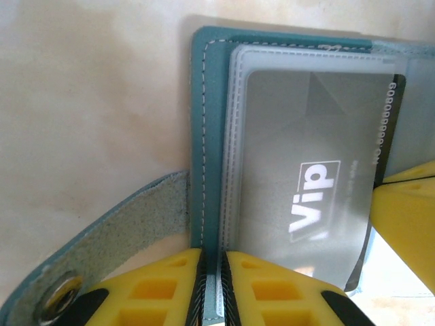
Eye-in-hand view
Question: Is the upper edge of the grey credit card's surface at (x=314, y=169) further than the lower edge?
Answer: no

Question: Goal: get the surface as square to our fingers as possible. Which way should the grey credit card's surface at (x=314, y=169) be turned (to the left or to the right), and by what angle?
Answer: turn it 15 degrees left

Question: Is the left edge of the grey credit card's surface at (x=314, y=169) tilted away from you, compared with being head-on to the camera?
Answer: no

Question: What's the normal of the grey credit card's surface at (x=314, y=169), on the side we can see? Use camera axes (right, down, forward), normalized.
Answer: [0.26, 0.32, -0.91]

